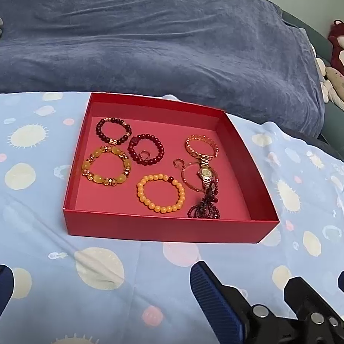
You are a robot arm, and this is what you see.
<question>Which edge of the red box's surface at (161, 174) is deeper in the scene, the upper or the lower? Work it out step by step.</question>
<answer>Normal (right, down, forward): x=0.25, y=-0.70, z=-0.67
Result: the upper edge</answer>
